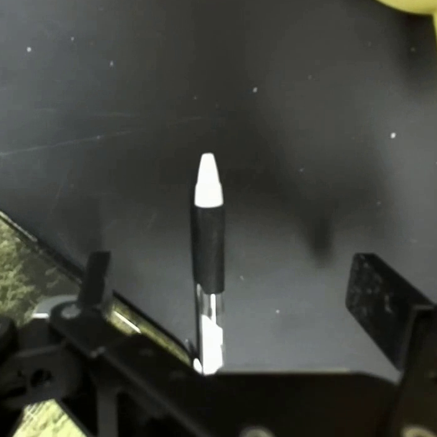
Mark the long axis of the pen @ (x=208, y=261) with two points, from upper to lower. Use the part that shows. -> (x=207, y=153) and (x=210, y=374)
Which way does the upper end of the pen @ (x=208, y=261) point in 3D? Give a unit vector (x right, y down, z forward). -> [-0.01, -0.95, -0.32]
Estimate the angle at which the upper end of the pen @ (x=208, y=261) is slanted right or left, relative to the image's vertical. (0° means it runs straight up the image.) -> 1 degree left
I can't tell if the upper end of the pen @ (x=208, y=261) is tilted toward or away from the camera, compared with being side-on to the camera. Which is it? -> toward the camera
